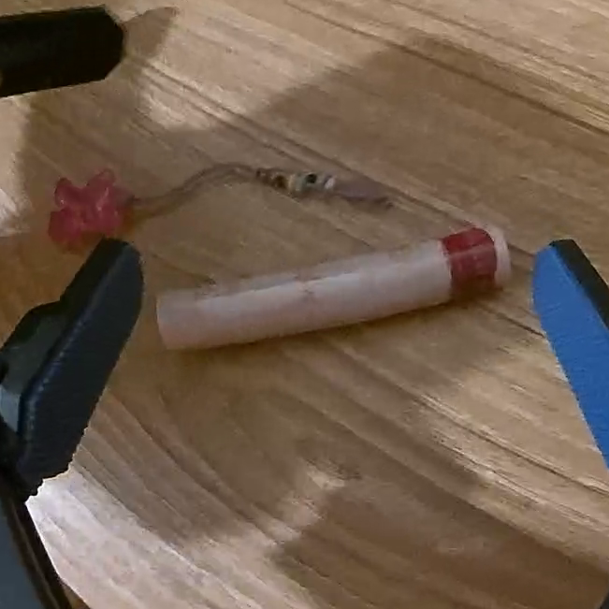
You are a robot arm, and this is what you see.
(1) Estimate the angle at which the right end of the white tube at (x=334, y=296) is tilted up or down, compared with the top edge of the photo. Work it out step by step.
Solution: Ends: right (x=509, y=254); left (x=158, y=325)
Result: Up by 11°.
